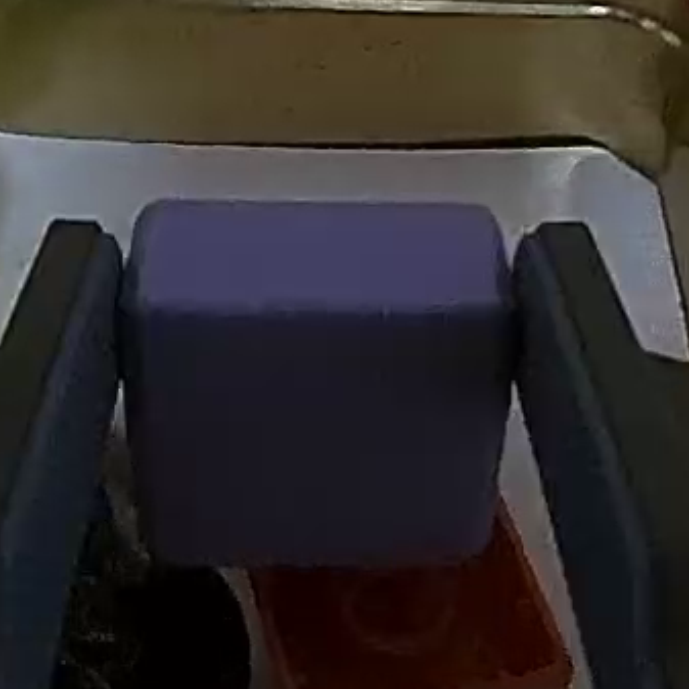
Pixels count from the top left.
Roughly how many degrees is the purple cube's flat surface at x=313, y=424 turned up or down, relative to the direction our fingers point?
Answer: Down by 2°.
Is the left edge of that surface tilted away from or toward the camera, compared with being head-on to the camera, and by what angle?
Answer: Toward by 2°.
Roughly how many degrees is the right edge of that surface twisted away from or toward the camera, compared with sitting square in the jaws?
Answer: Away by 1°.
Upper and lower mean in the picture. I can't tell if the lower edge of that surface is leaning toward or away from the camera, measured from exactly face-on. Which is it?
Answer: Away.
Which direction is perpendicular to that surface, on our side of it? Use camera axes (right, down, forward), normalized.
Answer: [0.05, 0.59, -0.81]
